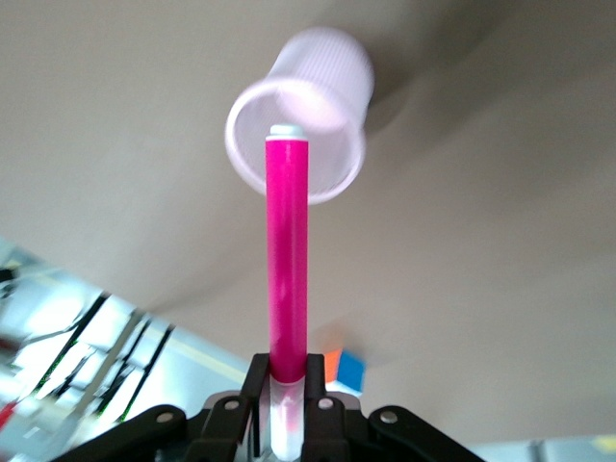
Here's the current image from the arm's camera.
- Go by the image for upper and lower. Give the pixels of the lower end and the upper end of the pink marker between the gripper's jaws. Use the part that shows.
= (287, 460) and (287, 125)
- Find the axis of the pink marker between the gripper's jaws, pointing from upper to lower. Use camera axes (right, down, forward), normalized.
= (-0.02, 0.97, 0.26)
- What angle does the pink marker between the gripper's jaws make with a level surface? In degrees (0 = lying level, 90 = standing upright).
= 32°
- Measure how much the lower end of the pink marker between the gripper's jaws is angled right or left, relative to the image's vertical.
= 0°
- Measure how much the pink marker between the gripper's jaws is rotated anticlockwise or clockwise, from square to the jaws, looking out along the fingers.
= clockwise by 2°
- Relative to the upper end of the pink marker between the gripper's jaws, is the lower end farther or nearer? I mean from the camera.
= farther
